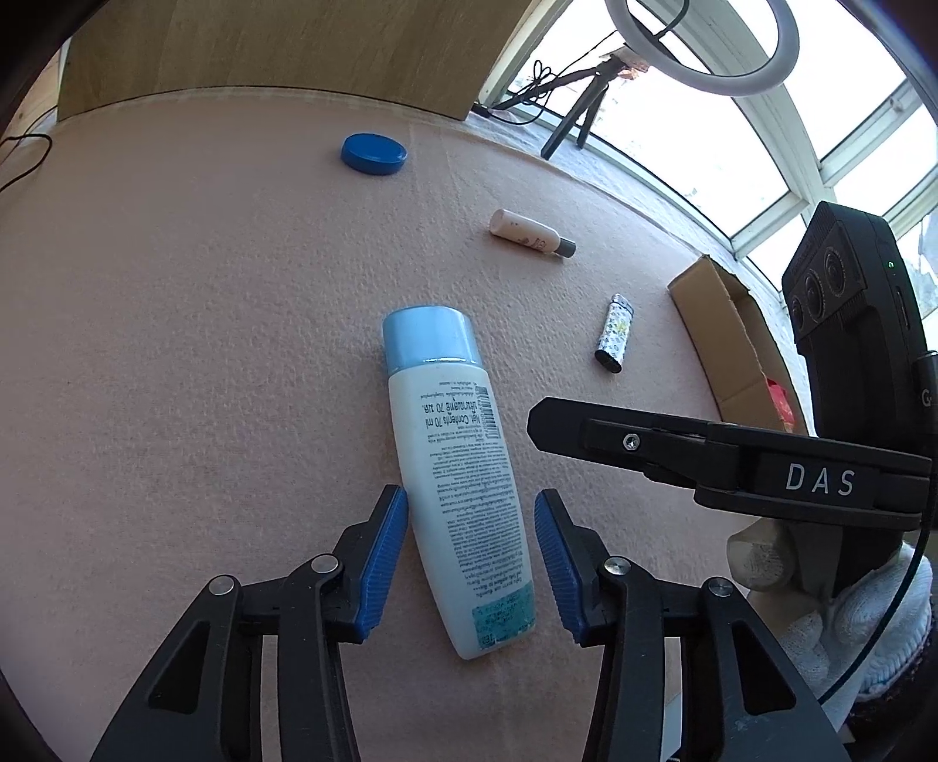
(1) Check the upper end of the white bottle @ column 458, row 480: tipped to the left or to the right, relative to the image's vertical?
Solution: to the left
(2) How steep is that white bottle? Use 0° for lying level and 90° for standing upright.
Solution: 3 deg
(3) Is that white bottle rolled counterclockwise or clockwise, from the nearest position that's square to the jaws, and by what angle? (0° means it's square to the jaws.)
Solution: 14 deg counterclockwise
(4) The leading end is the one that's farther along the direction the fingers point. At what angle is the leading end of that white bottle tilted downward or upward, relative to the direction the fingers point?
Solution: 58 deg upward
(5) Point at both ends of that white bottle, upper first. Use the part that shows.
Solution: column 423, row 305 and column 498, row 652
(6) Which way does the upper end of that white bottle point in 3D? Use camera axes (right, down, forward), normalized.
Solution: (-0.21, -0.92, 0.33)
